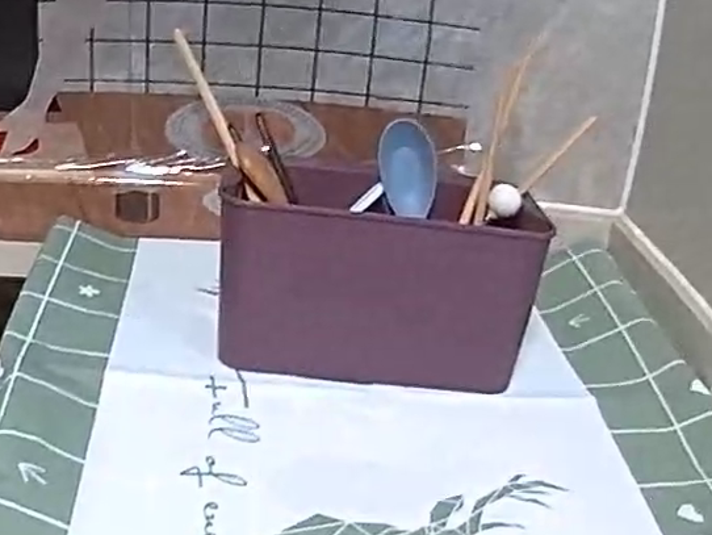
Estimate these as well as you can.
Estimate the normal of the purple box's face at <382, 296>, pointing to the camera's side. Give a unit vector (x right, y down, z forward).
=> (0.06, 0.42, -0.90)
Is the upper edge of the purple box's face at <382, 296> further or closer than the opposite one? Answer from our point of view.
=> closer
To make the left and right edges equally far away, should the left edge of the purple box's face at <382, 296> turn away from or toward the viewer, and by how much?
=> turn it away from the viewer by 6 degrees
